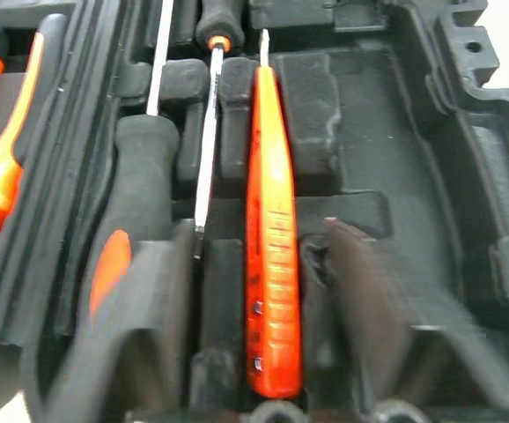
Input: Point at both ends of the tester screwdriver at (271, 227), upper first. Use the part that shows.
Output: (268, 63) and (273, 398)
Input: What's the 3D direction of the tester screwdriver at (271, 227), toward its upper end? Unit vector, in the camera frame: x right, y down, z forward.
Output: (0.00, -0.92, 0.38)
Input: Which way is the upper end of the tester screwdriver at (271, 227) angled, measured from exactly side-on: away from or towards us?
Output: away
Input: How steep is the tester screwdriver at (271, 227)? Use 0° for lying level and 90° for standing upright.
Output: 2°
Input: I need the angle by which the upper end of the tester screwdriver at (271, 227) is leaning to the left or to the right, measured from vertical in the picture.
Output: 1° left
